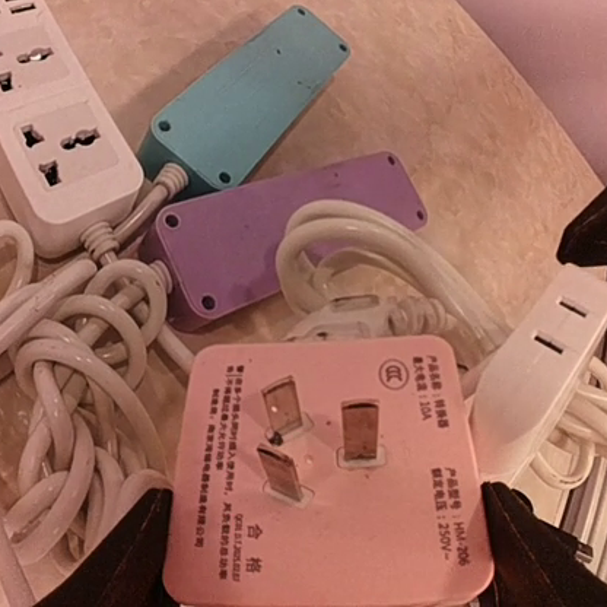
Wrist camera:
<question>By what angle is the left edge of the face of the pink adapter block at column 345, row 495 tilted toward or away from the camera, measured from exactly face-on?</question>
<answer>away by 1°</answer>
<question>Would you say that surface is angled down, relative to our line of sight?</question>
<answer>no</answer>
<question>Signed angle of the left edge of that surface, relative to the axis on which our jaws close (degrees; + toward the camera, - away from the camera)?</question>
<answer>-2</answer>
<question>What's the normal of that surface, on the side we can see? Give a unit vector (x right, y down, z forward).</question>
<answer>(-0.07, -0.67, -0.74)</answer>
